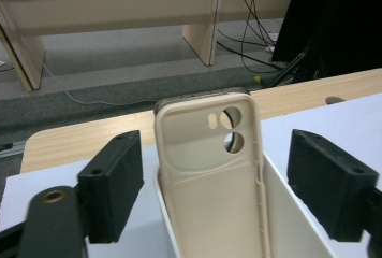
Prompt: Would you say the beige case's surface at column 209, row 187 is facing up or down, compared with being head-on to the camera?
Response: down

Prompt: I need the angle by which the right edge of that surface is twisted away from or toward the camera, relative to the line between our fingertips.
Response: 18° away

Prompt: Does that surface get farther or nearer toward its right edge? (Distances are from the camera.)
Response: farther

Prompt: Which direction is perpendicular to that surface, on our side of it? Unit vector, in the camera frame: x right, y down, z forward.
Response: [0.29, 0.11, -0.95]

